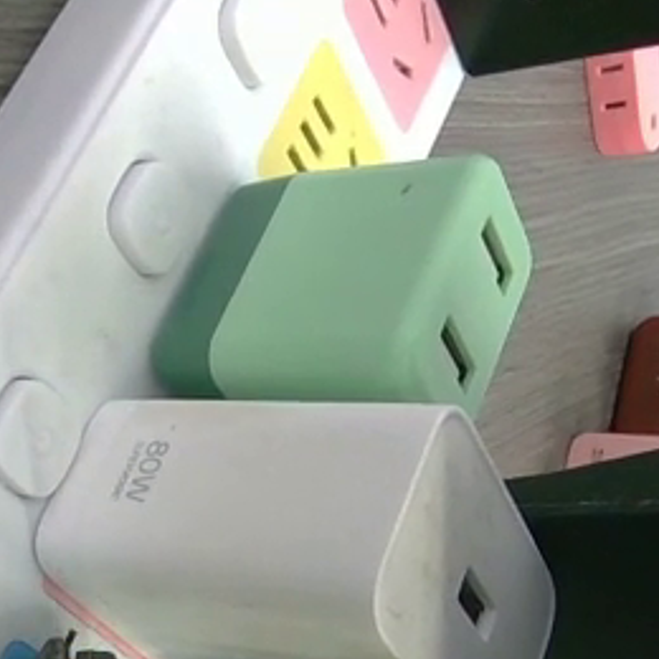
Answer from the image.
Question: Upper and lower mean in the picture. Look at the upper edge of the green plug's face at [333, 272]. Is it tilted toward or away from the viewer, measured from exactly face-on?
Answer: away

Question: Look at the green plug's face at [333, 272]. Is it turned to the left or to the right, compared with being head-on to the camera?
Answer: left

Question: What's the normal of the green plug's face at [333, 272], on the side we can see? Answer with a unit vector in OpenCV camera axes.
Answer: (-0.37, -0.60, -0.71)

